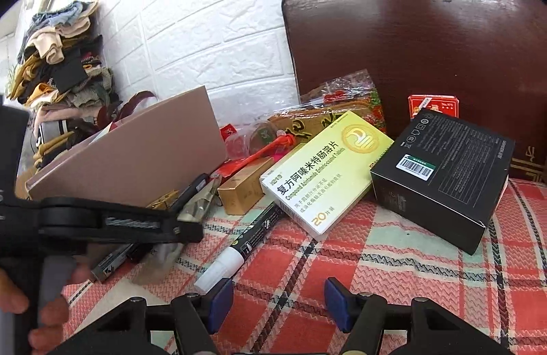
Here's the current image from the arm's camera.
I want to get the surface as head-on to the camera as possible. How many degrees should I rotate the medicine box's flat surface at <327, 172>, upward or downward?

Turn it down by 32°.

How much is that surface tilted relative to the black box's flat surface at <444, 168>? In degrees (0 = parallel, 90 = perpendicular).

23°.

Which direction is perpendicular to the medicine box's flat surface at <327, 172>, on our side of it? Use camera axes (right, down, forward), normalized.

(-0.10, -0.51, -0.85)

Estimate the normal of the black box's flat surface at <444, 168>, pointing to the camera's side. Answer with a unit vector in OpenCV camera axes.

(-0.42, -0.63, -0.65)

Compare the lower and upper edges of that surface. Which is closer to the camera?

Lower.

